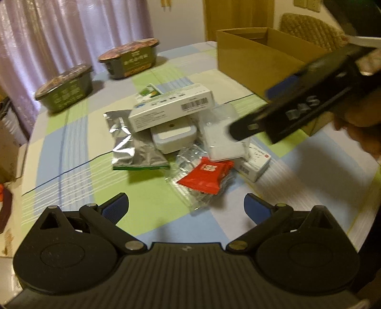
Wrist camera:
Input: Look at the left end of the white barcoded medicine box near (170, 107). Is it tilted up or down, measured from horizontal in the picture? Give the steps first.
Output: Ends: left (130, 123); right (212, 92)
Result: down
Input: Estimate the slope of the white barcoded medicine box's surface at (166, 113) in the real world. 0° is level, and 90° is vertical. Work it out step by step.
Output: Normal (right, down, forward): x=0.21, y=0.53, z=-0.82
Up: x=-0.07, y=-0.63, z=-0.77
Result: 74°
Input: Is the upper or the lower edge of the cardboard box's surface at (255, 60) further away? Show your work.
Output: Normal (right, down, forward): x=-0.88, y=0.43, z=-0.19
Result: the lower edge
